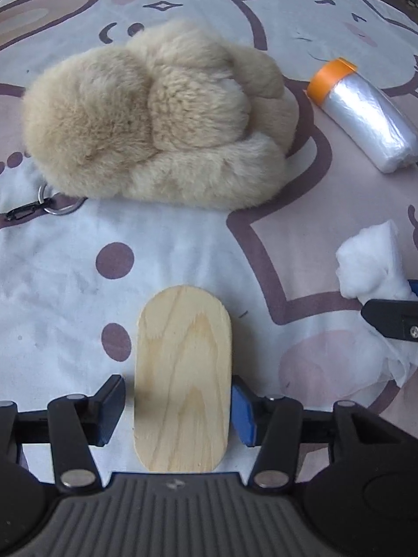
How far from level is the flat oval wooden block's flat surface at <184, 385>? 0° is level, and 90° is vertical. 3°
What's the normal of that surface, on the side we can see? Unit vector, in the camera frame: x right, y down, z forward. [0.06, -0.22, -0.97]
